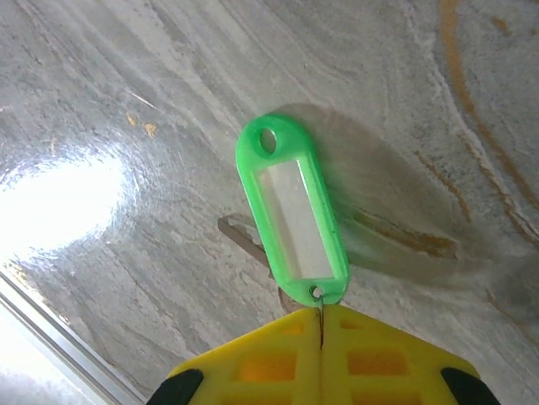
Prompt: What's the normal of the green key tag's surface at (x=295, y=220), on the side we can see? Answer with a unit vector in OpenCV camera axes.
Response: (-0.49, 0.34, -0.80)

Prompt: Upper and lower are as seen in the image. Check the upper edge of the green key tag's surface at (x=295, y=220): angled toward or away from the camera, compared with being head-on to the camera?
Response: Toward.

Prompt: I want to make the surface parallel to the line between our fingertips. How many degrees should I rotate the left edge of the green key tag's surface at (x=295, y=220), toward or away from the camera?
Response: Turn it toward the camera by 23 degrees.

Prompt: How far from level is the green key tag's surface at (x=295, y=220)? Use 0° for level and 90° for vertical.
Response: 10 degrees.

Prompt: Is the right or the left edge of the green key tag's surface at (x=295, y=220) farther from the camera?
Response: Left.

